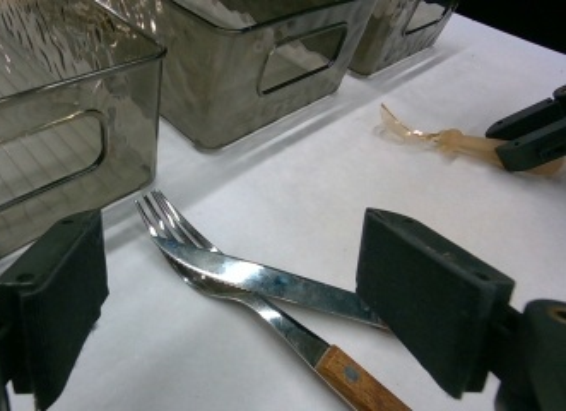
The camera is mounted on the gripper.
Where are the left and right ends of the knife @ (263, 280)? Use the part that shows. (152, 245) and (389, 318)
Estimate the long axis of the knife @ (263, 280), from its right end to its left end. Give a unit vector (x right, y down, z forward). x=-0.96, y=-0.28, z=-0.09
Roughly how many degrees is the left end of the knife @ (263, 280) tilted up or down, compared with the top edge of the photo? Up by 17°.
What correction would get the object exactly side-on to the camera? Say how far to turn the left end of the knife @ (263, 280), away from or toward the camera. Turn it away from the camera by 6°.
